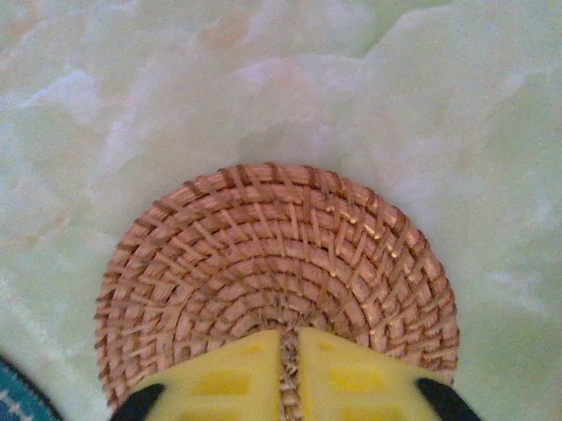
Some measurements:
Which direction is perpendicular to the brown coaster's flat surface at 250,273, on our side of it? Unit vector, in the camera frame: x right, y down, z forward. x=-0.03, y=0.11, z=-0.99
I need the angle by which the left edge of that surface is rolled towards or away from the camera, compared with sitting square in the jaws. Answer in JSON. {"direction": "away", "degrees": 1}
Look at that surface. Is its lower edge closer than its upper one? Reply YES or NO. NO
